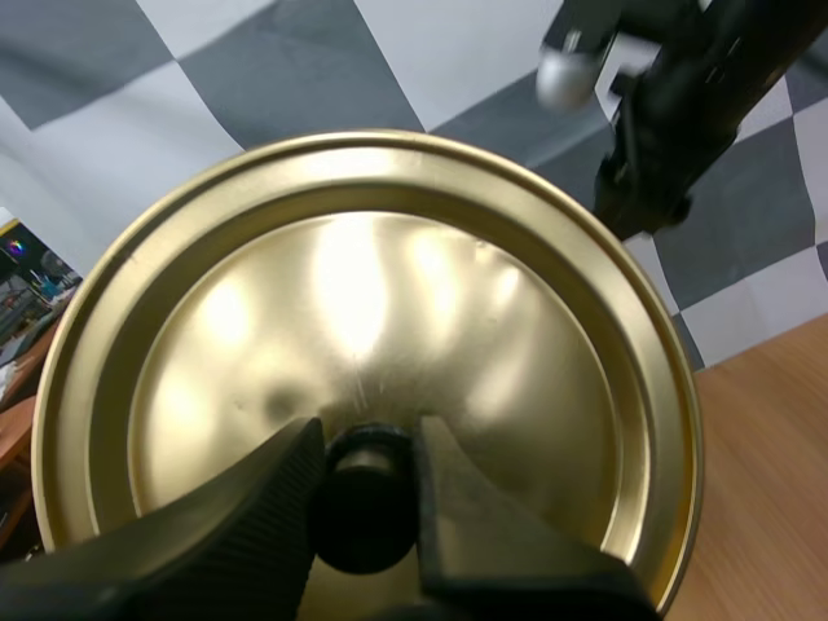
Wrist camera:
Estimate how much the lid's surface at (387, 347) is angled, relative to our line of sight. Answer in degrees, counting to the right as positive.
-3
